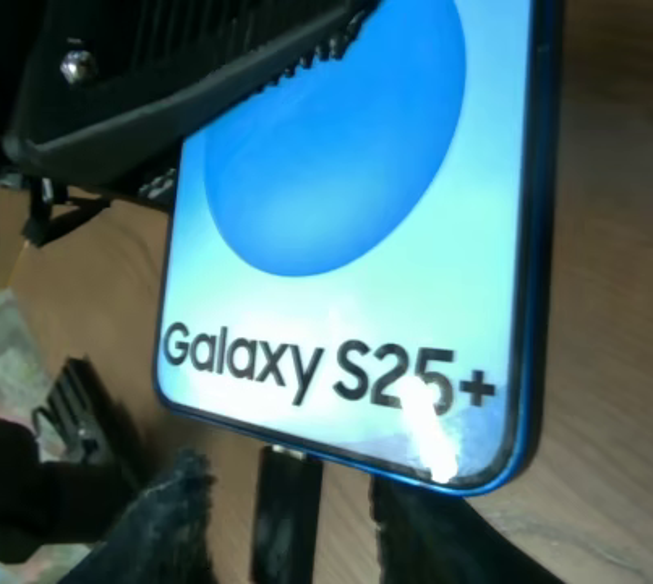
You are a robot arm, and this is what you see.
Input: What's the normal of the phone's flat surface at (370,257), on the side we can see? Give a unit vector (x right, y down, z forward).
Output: [-0.58, -0.11, -0.81]
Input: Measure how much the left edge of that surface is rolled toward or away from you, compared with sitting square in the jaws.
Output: 41° away
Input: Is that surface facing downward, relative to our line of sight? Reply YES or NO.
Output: NO
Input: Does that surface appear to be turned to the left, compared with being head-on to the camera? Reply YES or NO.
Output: YES
